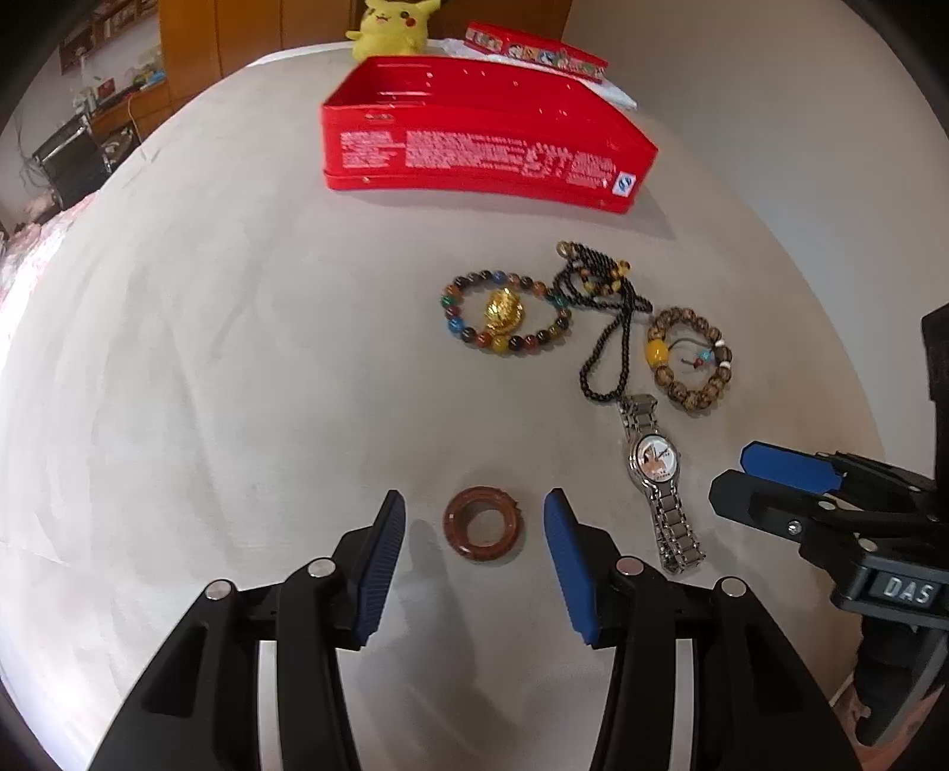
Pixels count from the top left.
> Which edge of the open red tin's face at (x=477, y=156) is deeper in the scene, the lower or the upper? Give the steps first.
Normal (right, down, forward): (0.10, 0.87, -0.49)
Result: The lower edge
